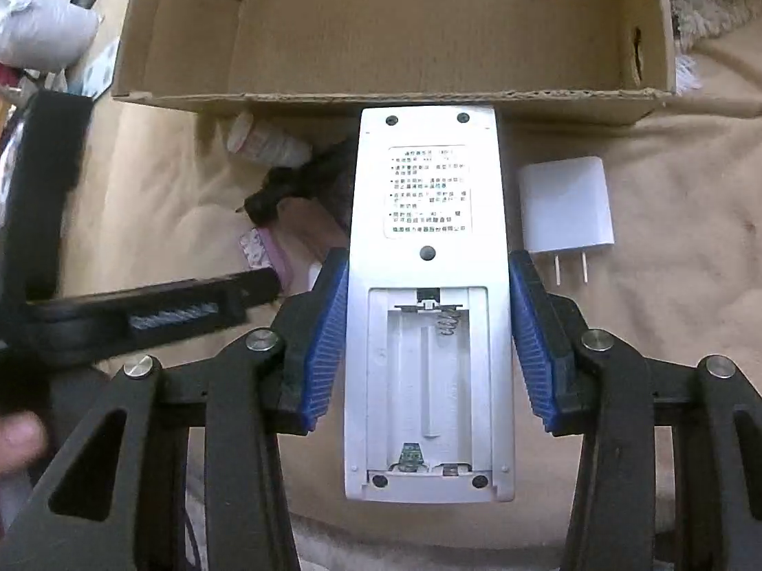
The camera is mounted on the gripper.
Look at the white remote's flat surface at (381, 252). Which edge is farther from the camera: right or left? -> Left
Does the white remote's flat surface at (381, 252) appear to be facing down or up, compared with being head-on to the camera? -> Up
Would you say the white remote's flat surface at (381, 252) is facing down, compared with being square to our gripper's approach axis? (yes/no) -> No
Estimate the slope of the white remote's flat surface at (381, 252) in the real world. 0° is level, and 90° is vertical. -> 15°
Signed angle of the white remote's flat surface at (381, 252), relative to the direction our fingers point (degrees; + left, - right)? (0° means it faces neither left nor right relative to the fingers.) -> 6
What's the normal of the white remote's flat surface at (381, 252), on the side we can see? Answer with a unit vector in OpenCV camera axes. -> x=-0.18, y=-0.20, z=-0.96
